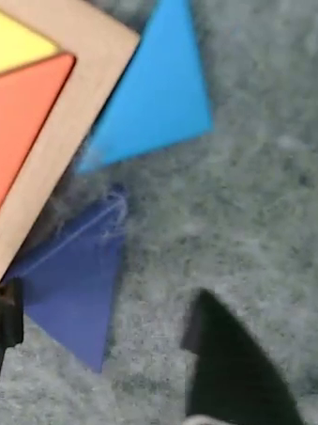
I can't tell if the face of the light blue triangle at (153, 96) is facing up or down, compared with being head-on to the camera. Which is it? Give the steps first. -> Normal (right, down, forward): (0.15, 0.45, -0.88)
Result: down
